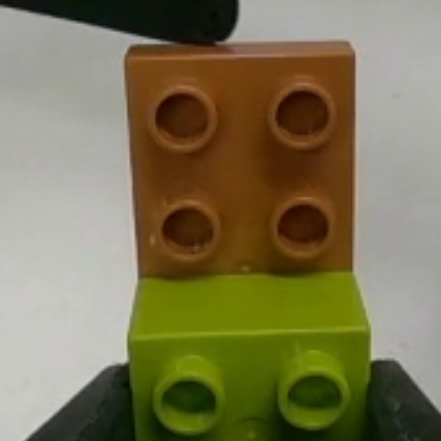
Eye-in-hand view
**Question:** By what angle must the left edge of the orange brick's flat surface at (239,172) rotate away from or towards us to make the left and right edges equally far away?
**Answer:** 0°.

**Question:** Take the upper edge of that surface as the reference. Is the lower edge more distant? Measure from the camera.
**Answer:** Yes.

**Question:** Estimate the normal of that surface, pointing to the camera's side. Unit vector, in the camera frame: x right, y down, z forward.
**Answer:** (-0.02, 0.25, -0.97)

